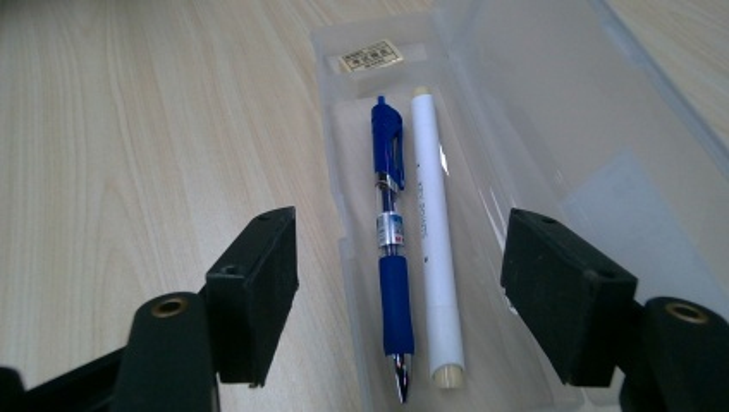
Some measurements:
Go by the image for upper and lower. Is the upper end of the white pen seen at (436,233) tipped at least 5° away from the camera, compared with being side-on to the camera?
Yes.
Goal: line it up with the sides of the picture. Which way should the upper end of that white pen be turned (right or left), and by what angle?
Turn it right by 5°.
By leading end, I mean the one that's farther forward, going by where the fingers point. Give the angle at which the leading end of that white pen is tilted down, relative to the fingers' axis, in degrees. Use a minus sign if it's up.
-43
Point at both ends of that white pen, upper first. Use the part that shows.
(422,87) and (450,388)
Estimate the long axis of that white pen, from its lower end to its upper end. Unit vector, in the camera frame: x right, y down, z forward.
x=0.01, y=-0.87, z=0.48
